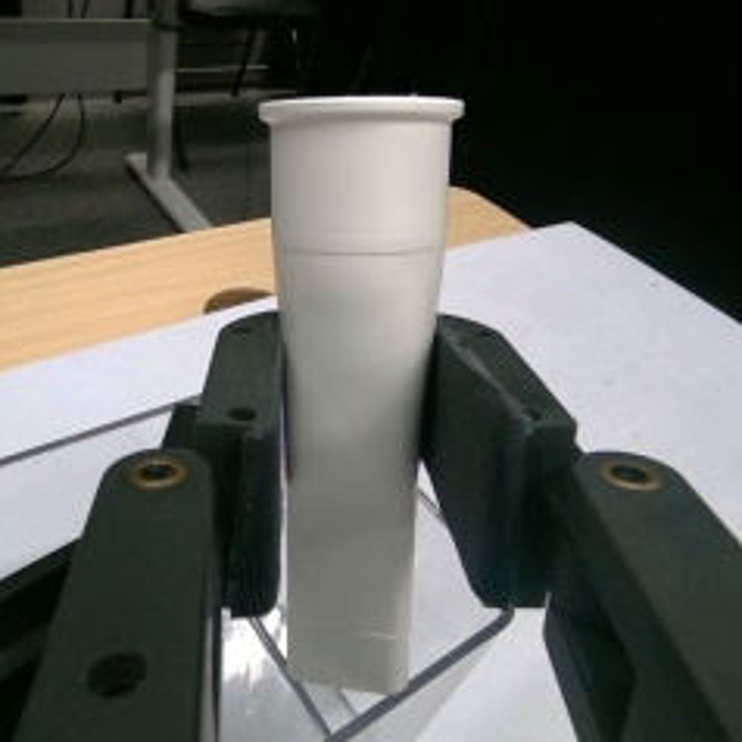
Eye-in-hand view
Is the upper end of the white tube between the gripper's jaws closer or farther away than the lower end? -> closer
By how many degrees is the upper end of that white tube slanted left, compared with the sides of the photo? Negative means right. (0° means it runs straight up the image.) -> -1
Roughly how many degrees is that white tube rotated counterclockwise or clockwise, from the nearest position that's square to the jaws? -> 0 degrees
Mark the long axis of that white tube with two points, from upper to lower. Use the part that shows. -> (359, 98) and (344, 689)
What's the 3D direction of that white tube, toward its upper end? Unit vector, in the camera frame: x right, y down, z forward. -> [0.03, -0.95, -0.30]
